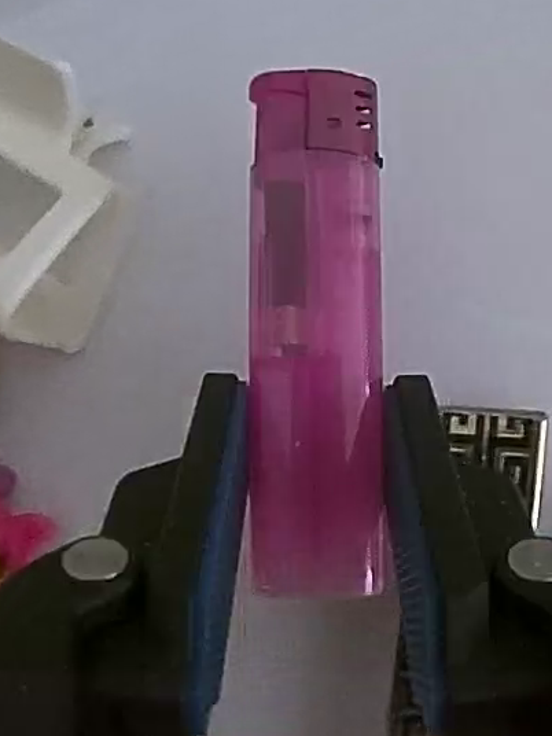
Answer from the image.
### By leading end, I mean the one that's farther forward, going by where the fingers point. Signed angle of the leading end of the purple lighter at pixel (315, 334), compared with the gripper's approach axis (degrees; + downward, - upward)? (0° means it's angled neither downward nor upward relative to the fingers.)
-57

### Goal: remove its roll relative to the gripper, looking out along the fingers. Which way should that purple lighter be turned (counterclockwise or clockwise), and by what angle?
Turn it 2° CW.

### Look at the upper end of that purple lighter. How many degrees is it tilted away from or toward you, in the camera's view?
9° away.

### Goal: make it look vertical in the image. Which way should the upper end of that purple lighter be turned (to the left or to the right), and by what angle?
Turn it 1° right.

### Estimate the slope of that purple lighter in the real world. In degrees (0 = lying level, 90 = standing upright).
3°.

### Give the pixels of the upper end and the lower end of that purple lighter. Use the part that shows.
(308, 71) and (322, 596)

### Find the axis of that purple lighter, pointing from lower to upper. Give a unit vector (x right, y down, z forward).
x=-0.02, y=-0.99, z=0.10

